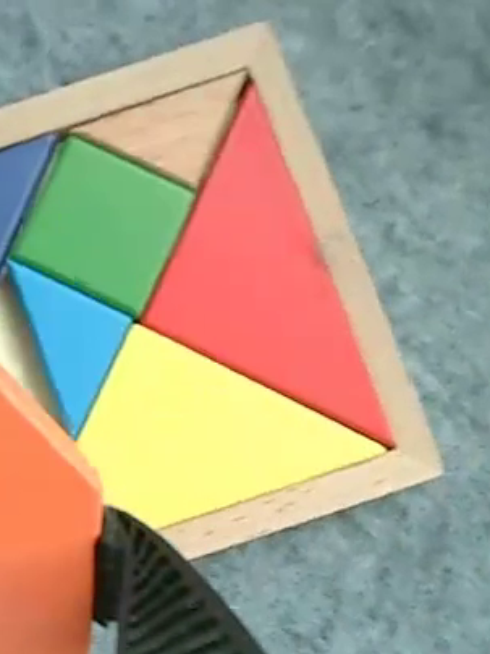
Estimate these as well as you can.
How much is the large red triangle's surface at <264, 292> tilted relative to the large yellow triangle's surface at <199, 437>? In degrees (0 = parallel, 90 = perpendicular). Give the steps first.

Normal (right, down, forward): (0.29, -0.17, -0.94)
Other normal: (0.28, -0.15, -0.95)
Result: 1°.

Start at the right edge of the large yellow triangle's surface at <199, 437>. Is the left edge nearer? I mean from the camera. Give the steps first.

Normal (right, down, forward): (0.28, -0.15, -0.95)
Result: Yes.

